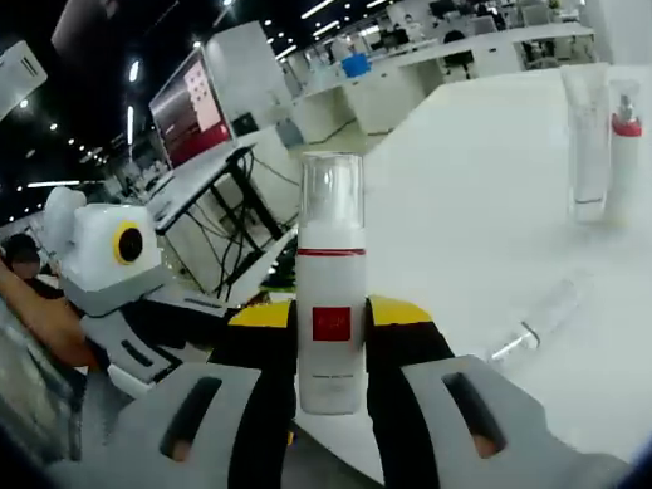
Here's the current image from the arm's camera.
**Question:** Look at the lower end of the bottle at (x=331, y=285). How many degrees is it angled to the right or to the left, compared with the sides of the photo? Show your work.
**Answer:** Ends: lower (x=331, y=414); upper (x=331, y=153)
Result: 0 degrees

